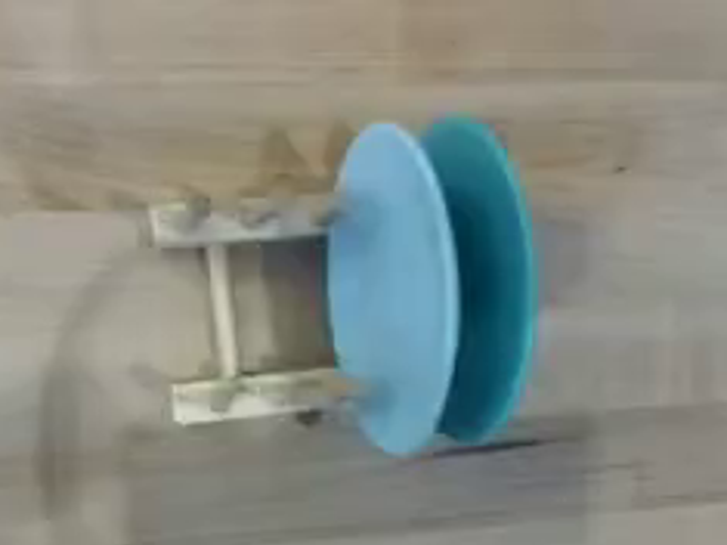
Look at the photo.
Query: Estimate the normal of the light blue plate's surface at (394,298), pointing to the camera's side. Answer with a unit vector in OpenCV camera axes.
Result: (-0.94, 0.05, -0.35)
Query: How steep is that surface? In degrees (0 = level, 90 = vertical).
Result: 83°
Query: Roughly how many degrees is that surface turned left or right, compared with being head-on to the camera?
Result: 68° left
